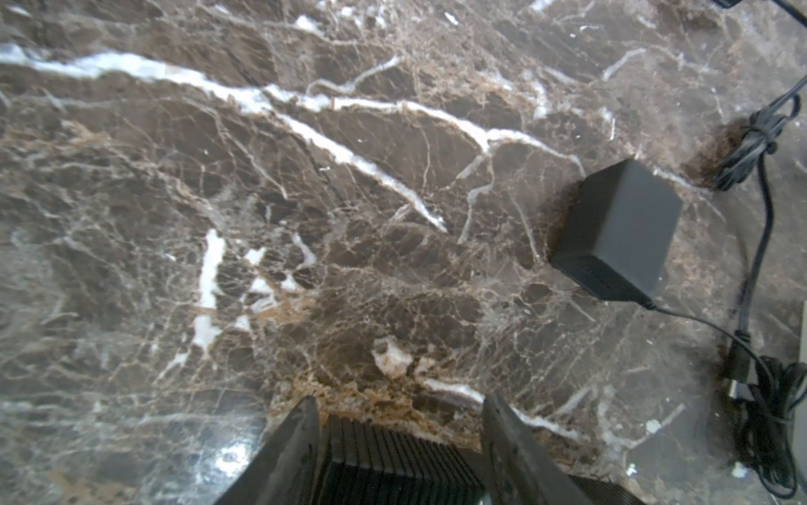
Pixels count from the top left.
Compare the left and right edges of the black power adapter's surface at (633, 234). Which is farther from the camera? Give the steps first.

Normal (right, down, forward): (0.22, -0.11, -0.97)
Result: Right.

